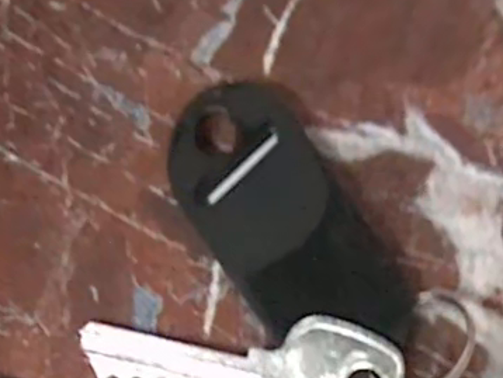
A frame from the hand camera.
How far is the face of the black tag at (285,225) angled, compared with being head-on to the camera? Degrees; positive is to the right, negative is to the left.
-12
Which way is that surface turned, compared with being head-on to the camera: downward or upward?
upward
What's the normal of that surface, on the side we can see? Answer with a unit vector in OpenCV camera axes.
(-0.24, -0.23, -0.94)
